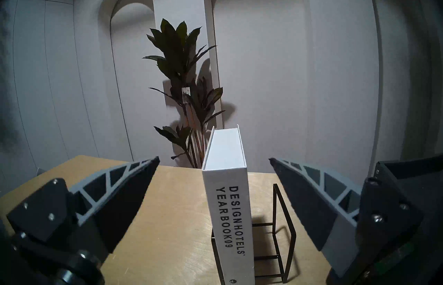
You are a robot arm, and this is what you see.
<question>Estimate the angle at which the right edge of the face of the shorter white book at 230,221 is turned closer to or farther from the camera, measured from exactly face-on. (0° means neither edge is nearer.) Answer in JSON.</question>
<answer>{"direction": "closer", "degrees": 3}</answer>
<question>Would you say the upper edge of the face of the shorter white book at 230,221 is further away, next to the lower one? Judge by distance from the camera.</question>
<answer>no</answer>
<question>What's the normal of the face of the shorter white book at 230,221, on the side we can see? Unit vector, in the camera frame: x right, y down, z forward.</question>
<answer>x=-0.08, y=0.38, z=-0.92</answer>
